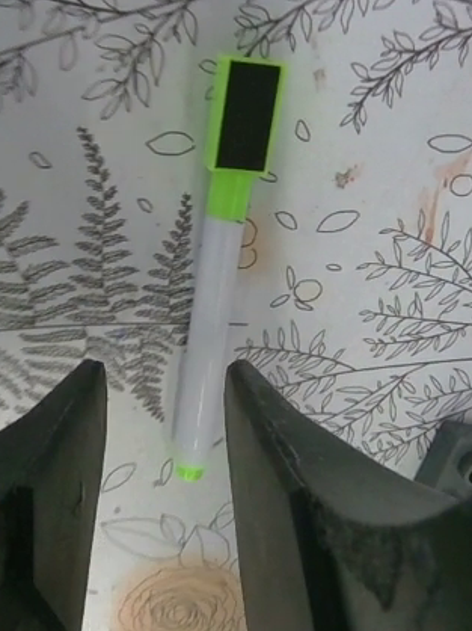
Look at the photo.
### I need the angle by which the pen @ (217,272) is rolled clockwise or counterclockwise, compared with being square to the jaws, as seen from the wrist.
clockwise by 6 degrees

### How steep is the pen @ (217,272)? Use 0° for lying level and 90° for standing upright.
6 degrees

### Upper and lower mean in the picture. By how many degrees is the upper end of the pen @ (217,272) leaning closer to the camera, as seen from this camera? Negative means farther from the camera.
29

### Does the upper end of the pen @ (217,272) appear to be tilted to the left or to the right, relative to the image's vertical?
to the right

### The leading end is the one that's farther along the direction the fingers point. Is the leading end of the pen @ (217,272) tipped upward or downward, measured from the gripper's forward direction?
upward

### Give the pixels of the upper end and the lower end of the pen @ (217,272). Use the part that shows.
(247,58) and (188,480)

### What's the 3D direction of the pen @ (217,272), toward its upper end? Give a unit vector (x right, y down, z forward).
x=0.14, y=-0.86, z=-0.49

